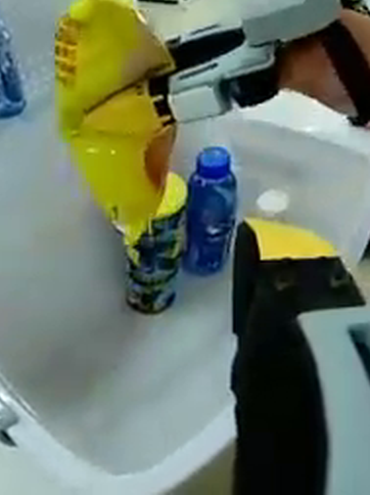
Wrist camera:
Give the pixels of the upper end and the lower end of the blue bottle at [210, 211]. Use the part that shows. [215, 147] and [203, 275]
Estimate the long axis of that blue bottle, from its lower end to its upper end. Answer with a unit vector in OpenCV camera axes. [0.03, -0.71, -0.71]
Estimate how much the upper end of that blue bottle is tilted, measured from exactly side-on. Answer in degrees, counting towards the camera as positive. 41
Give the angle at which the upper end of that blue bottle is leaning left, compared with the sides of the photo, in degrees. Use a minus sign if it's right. -5
